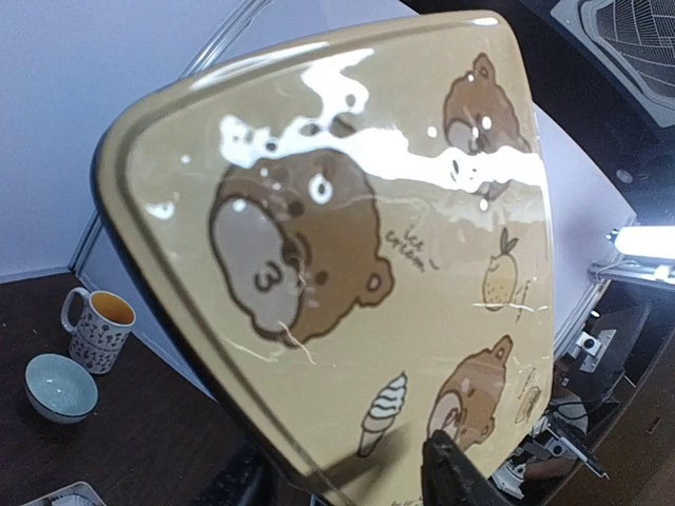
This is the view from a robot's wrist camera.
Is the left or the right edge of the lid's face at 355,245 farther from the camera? The right edge.
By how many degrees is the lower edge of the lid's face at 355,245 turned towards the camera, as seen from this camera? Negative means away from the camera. -5
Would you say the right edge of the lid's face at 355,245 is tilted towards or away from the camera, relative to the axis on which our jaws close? Away from the camera.
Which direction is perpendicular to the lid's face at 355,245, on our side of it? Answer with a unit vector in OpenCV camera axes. x=0.53, y=0.09, z=-0.84
